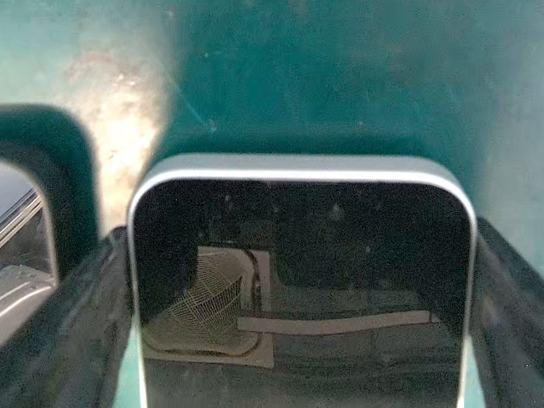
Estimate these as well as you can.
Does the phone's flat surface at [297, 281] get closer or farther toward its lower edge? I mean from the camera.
Farther

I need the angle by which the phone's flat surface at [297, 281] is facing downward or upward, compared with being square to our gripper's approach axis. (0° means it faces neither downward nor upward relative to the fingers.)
Up by 18 degrees

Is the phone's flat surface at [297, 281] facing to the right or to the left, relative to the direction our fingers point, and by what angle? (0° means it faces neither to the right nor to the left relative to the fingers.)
Left by 2 degrees

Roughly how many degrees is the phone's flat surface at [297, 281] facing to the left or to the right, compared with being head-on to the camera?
Left by 1 degree

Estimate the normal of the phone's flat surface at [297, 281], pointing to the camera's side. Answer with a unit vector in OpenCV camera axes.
(-0.07, 0.54, -0.84)

